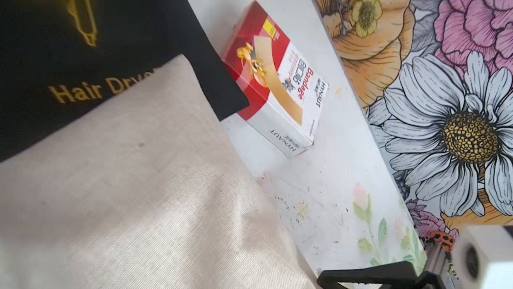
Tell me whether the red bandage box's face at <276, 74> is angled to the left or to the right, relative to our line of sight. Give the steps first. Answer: Normal (right, down, forward): [0.54, -0.36, -0.76]
Result: Right.
